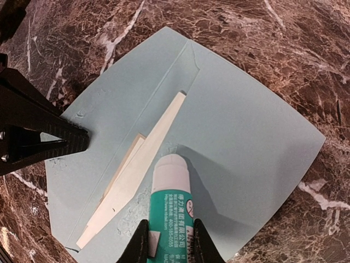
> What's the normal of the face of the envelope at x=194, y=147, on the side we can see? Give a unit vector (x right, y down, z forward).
[-0.23, 0.00, -0.97]
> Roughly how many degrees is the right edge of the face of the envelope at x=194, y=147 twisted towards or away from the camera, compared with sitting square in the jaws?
14° towards
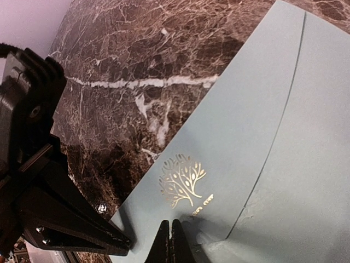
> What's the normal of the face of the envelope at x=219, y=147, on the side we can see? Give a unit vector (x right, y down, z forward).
[-0.61, -0.13, -0.78]
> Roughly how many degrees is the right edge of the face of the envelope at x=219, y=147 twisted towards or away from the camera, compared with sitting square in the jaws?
39° towards
